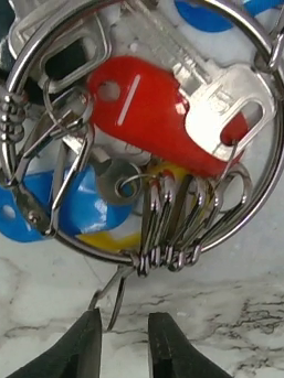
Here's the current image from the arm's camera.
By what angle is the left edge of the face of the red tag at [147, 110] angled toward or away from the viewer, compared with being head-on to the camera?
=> Away by 1 degree.
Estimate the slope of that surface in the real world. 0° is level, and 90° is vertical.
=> 13 degrees.
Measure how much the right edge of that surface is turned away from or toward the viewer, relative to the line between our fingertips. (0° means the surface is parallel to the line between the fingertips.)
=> Toward by 2 degrees.
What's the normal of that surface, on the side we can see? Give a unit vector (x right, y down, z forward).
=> x=-0.02, y=0.20, z=-0.98
